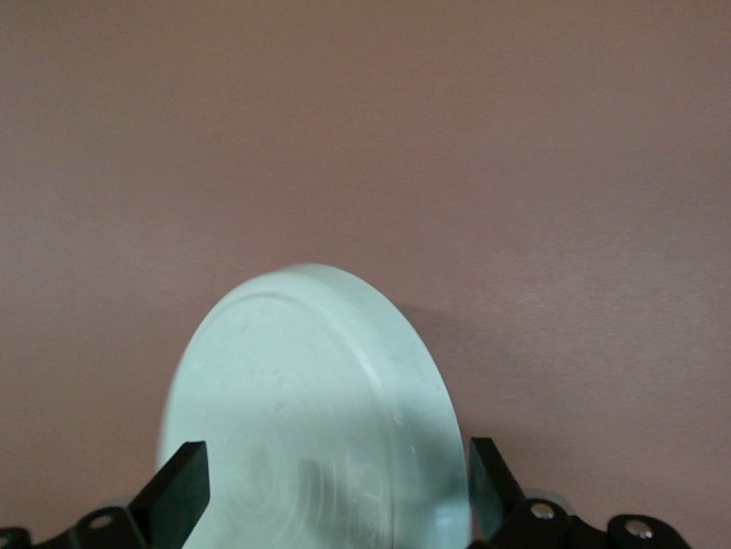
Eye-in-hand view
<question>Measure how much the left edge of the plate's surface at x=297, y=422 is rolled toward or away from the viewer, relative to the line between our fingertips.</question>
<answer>32 degrees away.</answer>
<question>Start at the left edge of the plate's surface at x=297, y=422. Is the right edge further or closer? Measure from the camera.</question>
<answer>Closer.</answer>
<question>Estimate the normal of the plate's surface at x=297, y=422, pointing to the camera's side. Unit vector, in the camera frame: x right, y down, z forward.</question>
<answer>x=-0.54, y=-0.10, z=-0.84</answer>
